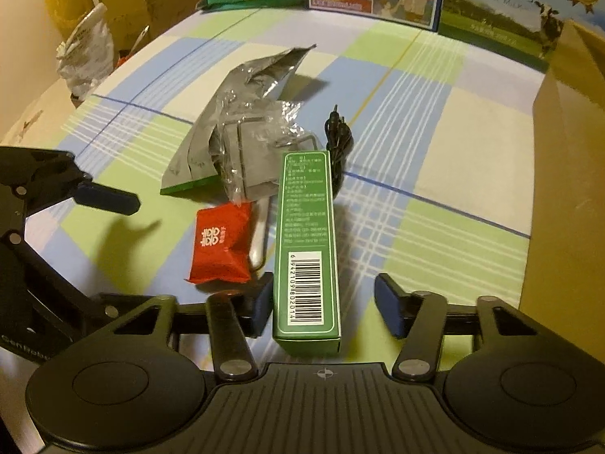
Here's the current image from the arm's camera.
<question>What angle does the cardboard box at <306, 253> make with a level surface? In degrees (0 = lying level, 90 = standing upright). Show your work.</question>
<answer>Ends: lower <306, 356>; upper <307, 150>
Axis, upper to lower (right, down, forward): [-0.01, 0.86, -0.52]
Up: [-0.09, -0.49, -0.87]
Result: 2 degrees</answer>
